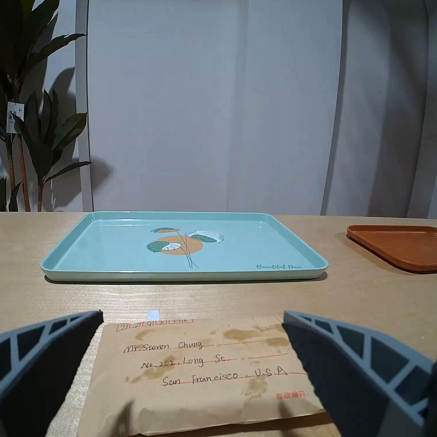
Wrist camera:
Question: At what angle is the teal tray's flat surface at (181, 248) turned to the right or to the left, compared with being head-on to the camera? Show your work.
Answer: Normal (right, down, forward): x=0.05, y=-0.96, z=-0.29
Result: 1 deg right

